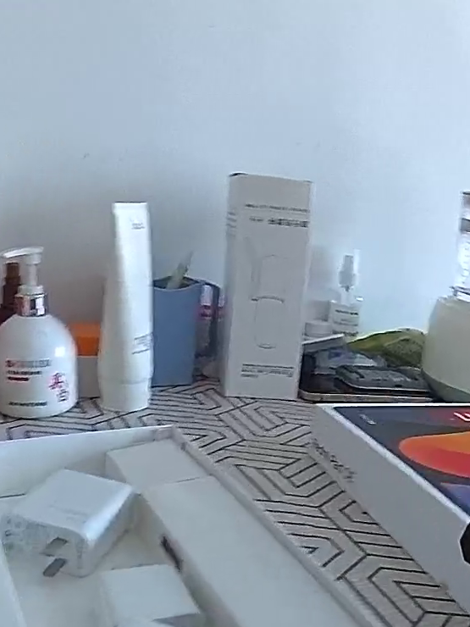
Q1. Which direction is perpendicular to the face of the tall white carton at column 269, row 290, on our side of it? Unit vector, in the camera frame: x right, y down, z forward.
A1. x=0.11, y=0.19, z=-0.97

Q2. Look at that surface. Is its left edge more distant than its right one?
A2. No

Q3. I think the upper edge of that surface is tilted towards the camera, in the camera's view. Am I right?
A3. Yes

